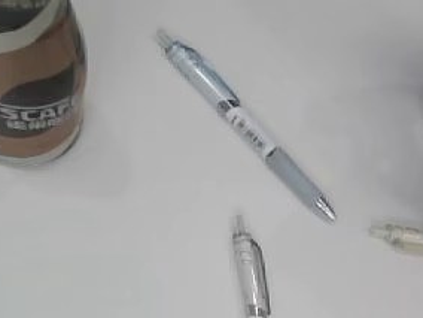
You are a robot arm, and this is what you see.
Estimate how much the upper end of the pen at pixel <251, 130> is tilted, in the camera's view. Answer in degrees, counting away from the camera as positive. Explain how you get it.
Ends: upper <159, 29>; lower <333, 221>
Axis, lower to upper (right, down, forward): [-0.67, -0.72, 0.18]
Result: 10
